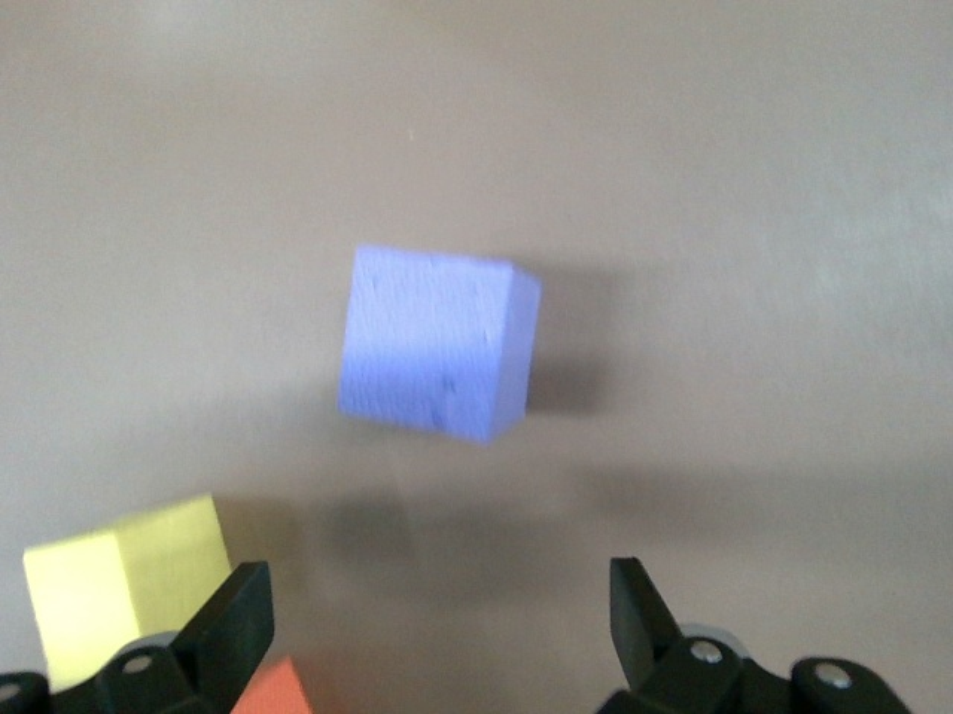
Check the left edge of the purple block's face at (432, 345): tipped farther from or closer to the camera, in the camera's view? Farther from the camera
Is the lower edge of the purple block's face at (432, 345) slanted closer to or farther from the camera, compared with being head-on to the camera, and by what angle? Farther from the camera by 1°
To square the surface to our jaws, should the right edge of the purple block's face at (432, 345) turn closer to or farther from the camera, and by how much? Turn it farther from the camera by 17°
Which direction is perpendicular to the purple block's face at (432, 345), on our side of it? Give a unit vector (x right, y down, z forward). x=-0.28, y=0.04, z=-0.96
